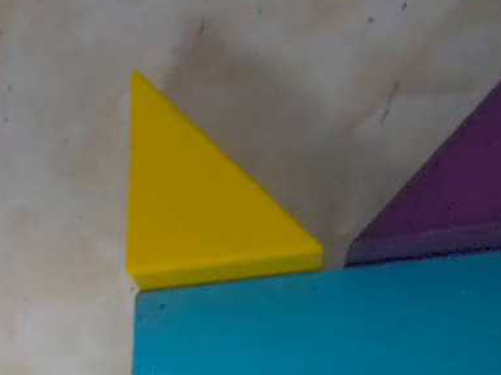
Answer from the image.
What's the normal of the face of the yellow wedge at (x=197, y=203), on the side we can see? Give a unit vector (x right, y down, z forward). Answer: x=-0.06, y=-0.29, z=-0.96
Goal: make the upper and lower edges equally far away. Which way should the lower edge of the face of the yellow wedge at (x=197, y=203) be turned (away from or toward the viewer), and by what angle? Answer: Turn it 16 deg away from the viewer.
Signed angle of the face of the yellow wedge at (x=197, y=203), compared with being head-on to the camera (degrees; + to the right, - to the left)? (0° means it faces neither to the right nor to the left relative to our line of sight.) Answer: -7
